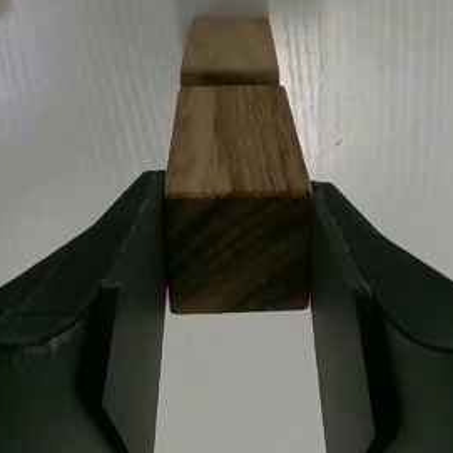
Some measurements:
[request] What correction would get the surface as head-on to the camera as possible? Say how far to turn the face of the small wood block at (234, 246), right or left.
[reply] Turn it left by 1 deg
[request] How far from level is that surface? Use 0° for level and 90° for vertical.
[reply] 2 deg
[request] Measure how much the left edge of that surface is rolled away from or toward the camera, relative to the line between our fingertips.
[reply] Toward by 2 deg
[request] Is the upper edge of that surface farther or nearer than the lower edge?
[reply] Nearer
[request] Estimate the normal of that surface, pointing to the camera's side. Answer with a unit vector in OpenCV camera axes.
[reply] x=0.01, y=0.51, z=-0.86
